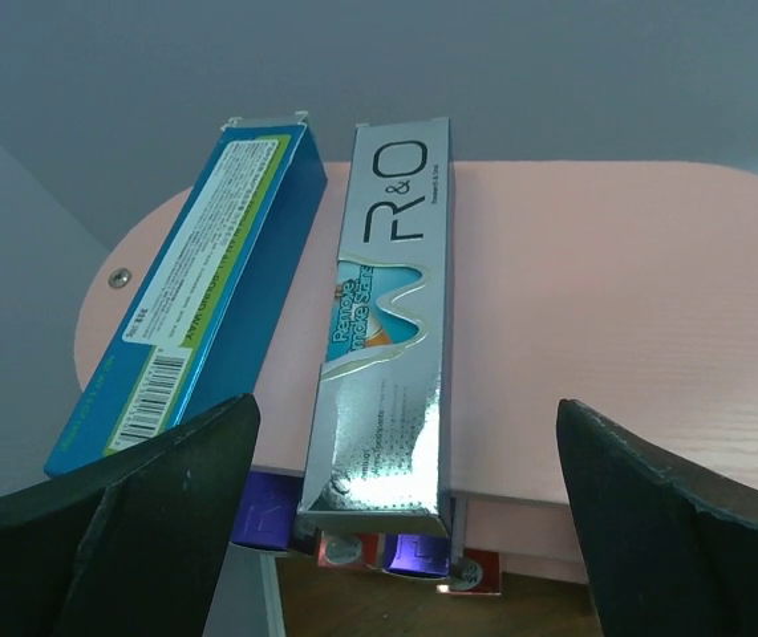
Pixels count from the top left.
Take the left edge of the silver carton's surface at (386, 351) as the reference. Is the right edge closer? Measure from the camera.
yes

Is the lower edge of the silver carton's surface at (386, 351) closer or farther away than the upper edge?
closer

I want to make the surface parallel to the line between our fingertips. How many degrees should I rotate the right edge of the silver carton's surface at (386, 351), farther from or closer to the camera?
turn it 9° farther from the camera

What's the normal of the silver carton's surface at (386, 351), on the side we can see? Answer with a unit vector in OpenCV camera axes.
(-0.23, -0.51, -0.83)

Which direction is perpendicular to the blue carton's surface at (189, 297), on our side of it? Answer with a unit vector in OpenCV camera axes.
(-0.25, -0.51, -0.83)

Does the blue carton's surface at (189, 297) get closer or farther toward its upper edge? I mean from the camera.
farther

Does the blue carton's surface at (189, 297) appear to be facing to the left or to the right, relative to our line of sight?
to the left

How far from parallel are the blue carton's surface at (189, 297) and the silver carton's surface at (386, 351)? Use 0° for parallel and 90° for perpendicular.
1°

